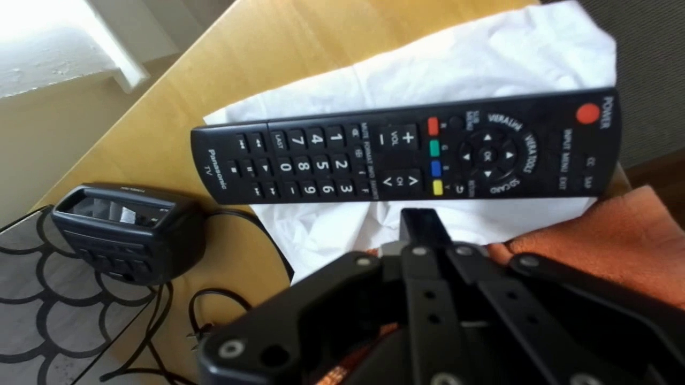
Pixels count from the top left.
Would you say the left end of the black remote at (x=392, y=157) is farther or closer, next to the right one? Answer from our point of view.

farther

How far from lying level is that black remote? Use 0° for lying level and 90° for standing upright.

1 degree

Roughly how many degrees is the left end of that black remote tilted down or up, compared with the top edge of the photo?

down by 3 degrees

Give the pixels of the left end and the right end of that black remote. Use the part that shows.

(x=192, y=168) and (x=621, y=145)

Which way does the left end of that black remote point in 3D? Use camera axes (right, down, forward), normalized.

[-0.94, 0.02, 0.34]

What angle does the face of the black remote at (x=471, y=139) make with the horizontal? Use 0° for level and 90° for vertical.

5 degrees

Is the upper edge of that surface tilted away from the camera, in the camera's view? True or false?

false

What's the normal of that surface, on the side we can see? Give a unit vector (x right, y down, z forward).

[-0.30, 0.50, -0.81]

